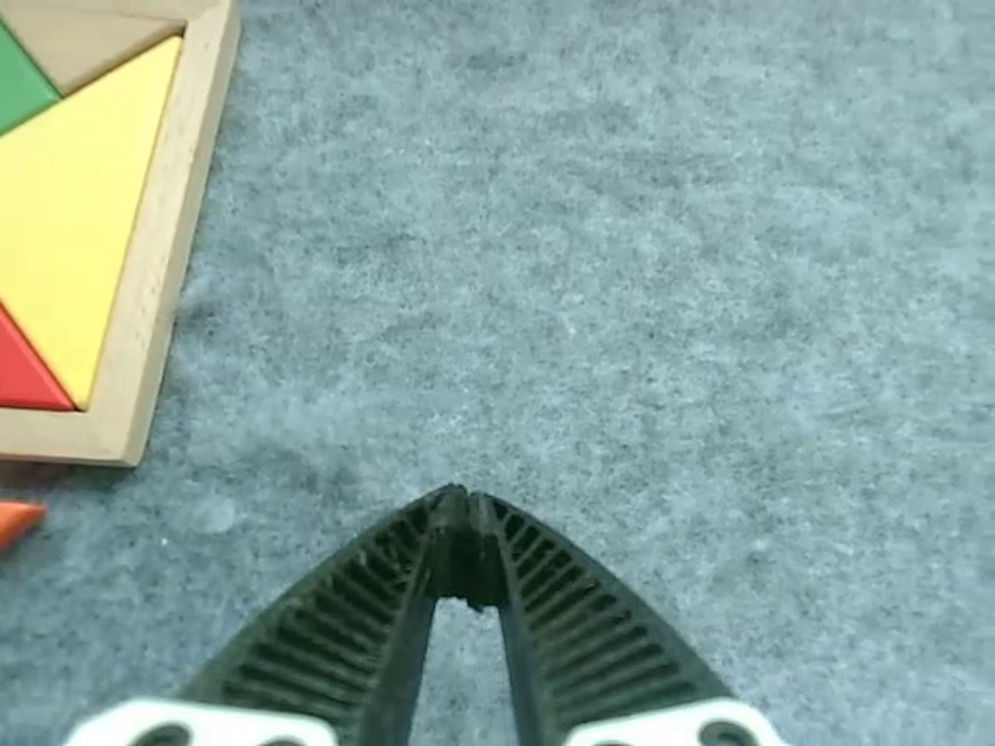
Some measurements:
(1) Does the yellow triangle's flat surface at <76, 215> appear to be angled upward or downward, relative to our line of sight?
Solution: Upward
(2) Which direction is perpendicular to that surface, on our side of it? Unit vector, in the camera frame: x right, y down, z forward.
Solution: (0.05, -0.30, -0.95)
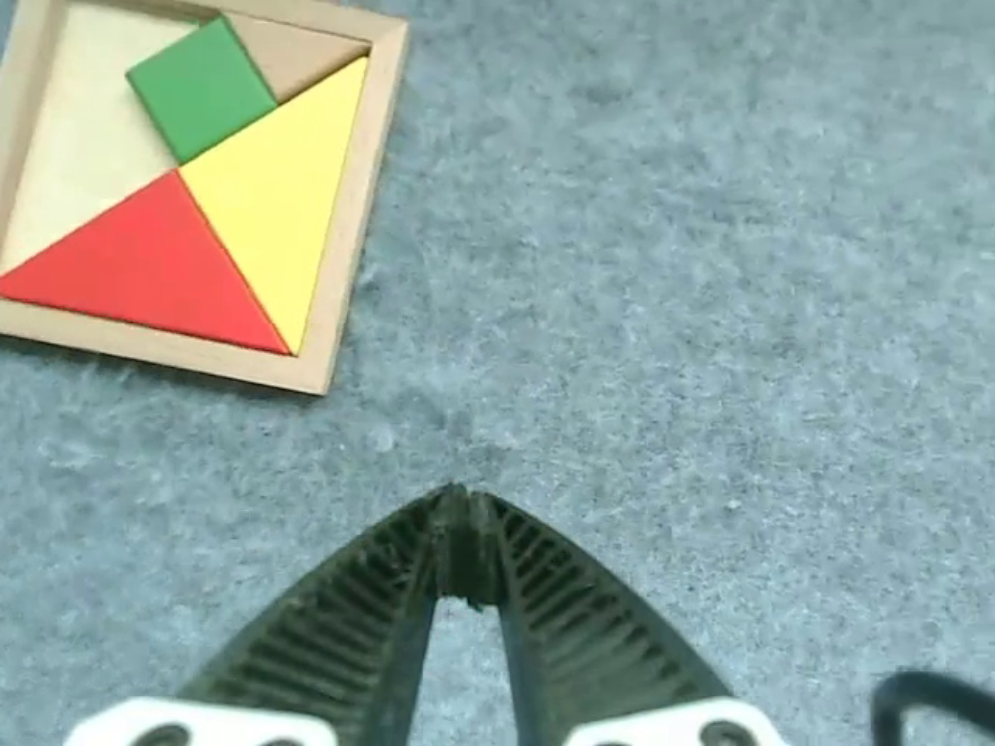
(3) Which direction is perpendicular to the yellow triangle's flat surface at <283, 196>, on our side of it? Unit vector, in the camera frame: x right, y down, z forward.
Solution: (0.02, -0.07, -1.00)
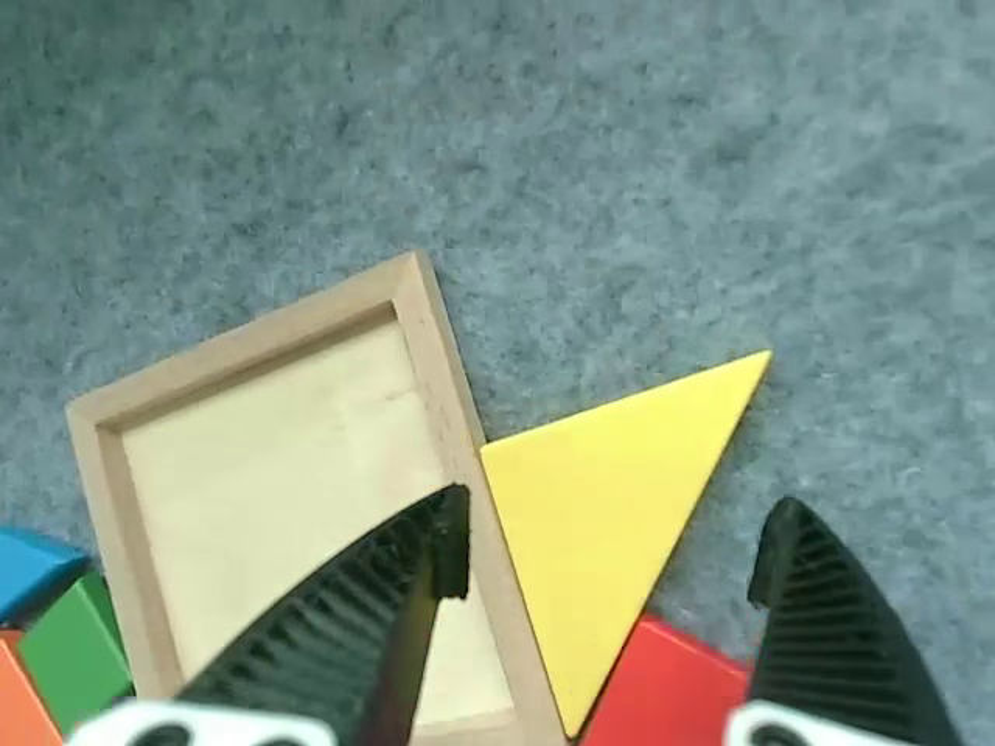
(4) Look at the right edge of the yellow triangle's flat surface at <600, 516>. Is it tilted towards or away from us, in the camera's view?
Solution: Towards us
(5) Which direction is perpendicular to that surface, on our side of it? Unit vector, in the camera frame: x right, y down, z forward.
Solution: (-0.40, 0.02, -0.92)
